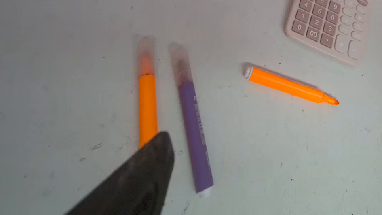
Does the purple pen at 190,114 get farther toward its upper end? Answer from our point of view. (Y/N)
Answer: Y
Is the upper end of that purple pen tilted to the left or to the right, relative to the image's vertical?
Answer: Left
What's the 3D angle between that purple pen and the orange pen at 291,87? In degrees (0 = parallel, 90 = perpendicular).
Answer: 57 degrees
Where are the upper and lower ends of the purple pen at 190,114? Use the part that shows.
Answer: 176,42 and 207,196
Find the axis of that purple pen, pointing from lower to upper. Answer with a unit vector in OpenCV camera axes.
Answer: (-0.26, -0.93, 0.24)
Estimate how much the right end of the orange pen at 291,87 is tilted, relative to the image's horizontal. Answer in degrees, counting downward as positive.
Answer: 19
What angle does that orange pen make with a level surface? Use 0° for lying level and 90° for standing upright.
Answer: 1 degree
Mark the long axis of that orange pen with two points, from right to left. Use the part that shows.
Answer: 339,104 and 245,72
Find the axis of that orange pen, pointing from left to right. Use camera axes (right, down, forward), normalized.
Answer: (0.95, 0.32, 0.02)
